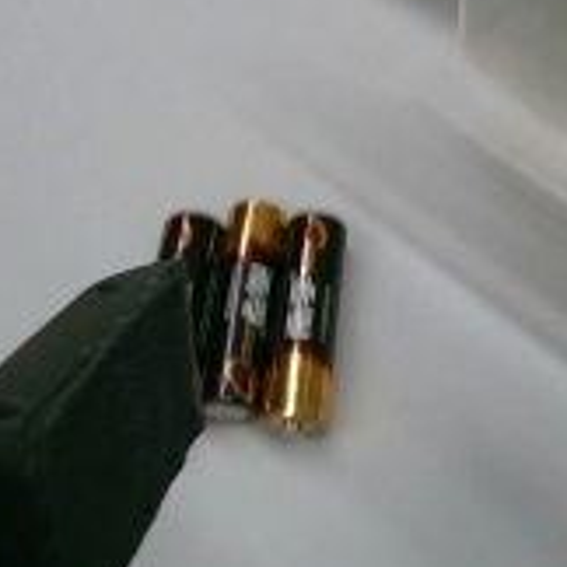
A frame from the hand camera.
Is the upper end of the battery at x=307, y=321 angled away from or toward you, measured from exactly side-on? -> Away.
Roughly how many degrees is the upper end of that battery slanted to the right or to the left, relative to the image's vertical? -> Right by 7 degrees.
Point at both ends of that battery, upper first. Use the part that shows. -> x=320, y=212 and x=294, y=433
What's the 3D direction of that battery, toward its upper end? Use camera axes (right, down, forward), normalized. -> (0.12, -0.90, 0.42)
